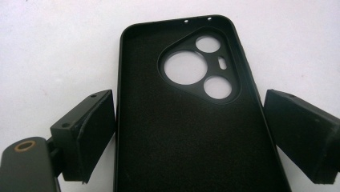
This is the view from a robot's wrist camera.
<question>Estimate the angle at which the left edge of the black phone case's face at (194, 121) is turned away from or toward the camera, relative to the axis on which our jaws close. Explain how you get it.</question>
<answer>Normal (right, down, forward): x=-0.06, y=-0.43, z=-0.90
Line between the fingertips: x=1.00, y=0.00, z=0.00
Result: 3 degrees away.</answer>
